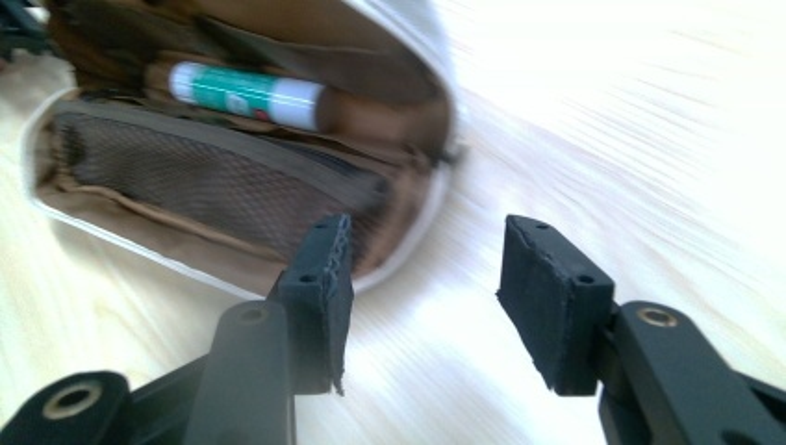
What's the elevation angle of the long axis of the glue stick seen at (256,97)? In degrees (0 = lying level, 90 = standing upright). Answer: 2 deg.
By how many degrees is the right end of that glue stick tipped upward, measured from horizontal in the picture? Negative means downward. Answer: -11
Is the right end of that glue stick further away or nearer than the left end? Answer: Nearer.
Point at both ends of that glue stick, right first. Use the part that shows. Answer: (332,112) and (169,79)
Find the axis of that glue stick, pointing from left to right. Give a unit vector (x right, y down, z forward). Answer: [0.90, 0.27, -0.34]
